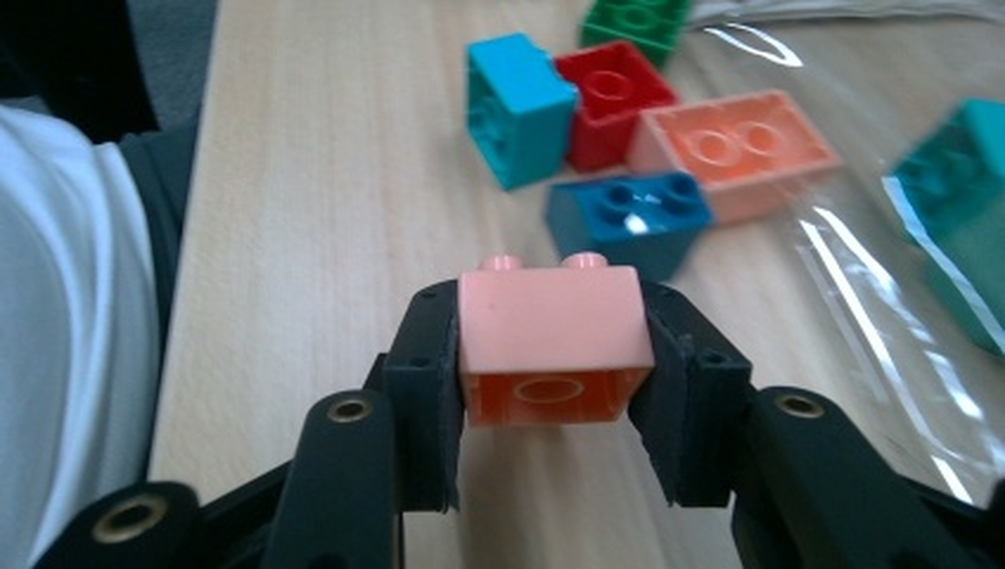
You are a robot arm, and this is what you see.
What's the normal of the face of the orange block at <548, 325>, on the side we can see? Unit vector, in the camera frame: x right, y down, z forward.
(-0.01, -0.50, -0.87)
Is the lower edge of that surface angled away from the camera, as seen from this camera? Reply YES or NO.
NO
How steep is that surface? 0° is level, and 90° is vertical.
4 degrees
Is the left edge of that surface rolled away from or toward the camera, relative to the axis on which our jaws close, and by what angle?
1 degree away
